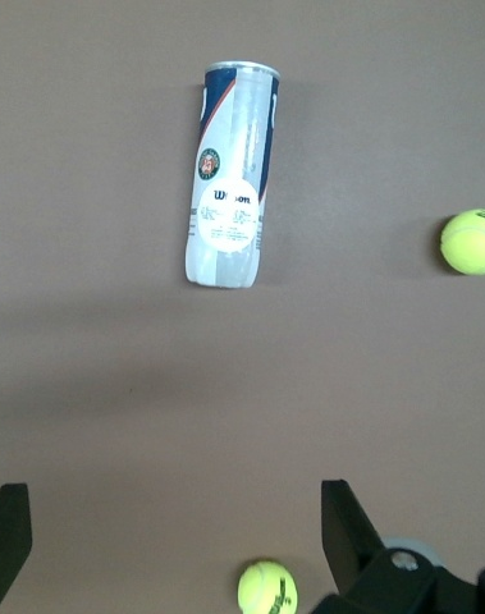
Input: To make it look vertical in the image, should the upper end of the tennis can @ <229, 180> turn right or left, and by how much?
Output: turn it left by 7 degrees
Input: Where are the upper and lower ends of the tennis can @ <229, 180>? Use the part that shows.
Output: <244, 61> and <216, 287>
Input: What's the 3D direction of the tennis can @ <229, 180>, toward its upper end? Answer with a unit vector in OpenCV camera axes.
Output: (0.13, -0.97, -0.18)
